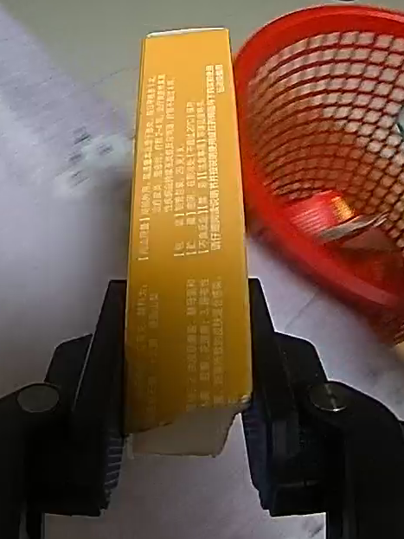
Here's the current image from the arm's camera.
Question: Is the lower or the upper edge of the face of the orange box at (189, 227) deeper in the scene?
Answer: upper

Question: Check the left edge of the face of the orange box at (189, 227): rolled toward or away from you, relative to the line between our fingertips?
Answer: away

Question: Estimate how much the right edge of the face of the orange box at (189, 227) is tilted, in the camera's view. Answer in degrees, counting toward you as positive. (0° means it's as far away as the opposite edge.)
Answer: 8

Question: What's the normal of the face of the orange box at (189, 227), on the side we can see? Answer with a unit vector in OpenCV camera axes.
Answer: [-0.10, -0.38, -0.92]

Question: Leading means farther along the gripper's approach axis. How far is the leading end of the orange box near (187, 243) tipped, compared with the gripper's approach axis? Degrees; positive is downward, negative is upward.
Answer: -41

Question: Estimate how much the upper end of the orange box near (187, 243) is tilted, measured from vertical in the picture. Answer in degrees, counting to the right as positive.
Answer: 0

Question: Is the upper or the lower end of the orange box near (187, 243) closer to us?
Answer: lower

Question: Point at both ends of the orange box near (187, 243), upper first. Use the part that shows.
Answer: (189, 28) and (186, 456)

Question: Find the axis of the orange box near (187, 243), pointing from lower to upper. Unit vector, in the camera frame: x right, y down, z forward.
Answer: [-0.01, -0.93, 0.38]

